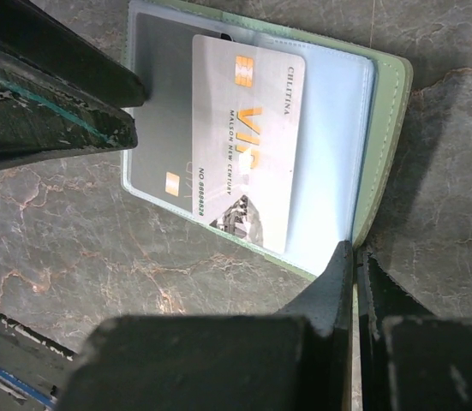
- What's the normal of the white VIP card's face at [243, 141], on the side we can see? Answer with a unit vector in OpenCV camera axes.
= [-0.66, 0.25, -0.71]
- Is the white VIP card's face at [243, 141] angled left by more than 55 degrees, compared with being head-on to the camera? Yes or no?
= No.
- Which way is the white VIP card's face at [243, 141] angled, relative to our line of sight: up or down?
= Down.
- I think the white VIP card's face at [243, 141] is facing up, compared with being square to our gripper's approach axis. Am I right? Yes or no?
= Yes.
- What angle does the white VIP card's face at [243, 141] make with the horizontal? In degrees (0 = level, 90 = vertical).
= 2 degrees.
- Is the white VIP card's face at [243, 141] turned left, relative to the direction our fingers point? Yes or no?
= Yes.
